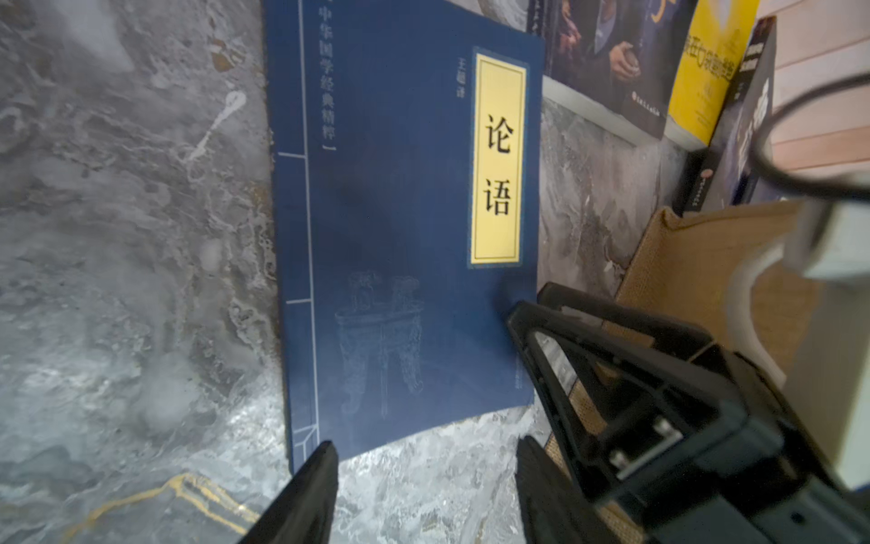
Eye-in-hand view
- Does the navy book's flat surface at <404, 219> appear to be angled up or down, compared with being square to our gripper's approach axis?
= up
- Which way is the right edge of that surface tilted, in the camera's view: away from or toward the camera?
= away from the camera
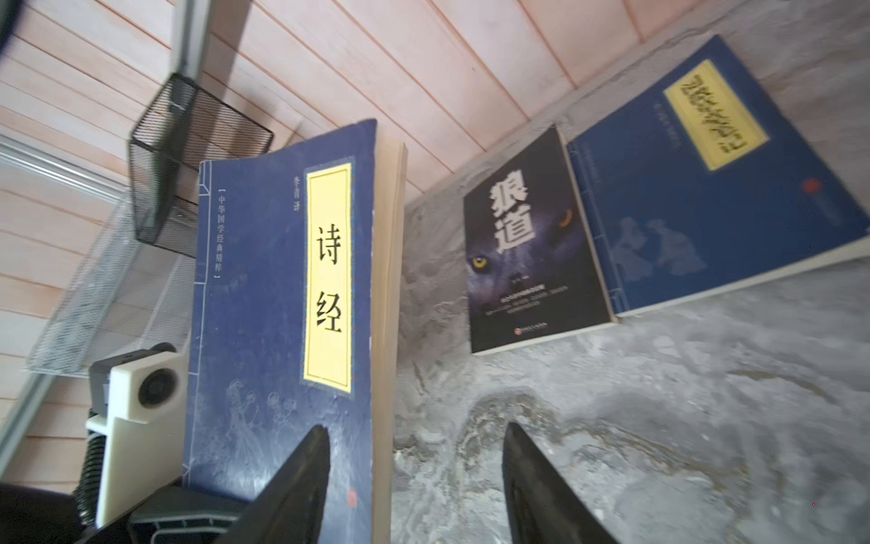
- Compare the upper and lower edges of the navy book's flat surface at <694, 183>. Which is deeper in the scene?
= the upper edge
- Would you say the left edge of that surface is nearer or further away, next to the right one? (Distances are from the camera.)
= further away
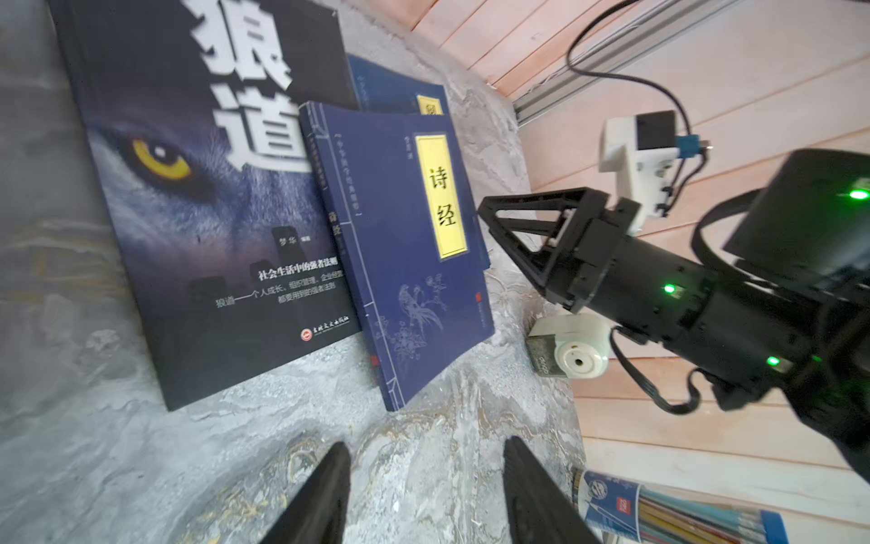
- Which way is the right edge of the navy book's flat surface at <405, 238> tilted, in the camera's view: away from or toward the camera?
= away from the camera
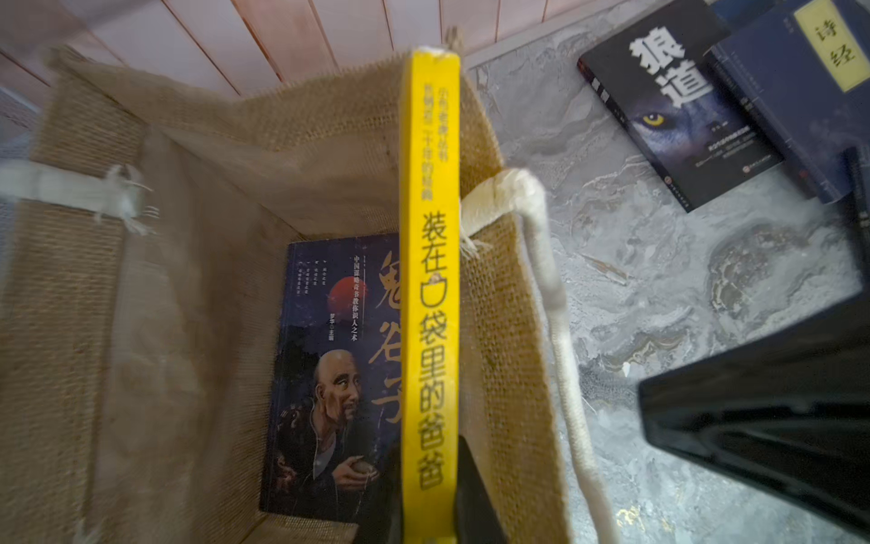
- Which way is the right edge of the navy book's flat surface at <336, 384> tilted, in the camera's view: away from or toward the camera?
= toward the camera
